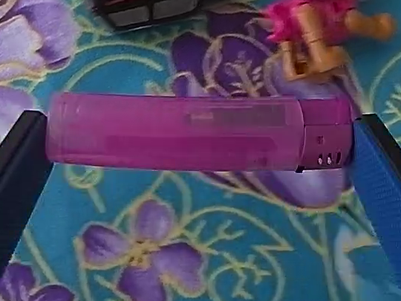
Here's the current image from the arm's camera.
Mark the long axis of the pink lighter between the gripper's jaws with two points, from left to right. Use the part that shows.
(45, 132) and (356, 129)
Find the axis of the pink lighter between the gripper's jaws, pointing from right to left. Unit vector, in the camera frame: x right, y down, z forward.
[-0.99, 0.01, -0.11]
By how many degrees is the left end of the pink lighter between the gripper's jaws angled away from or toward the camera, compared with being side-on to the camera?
Toward the camera by 7°
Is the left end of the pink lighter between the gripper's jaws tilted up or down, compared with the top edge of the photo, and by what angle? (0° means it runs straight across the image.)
Down by 1°
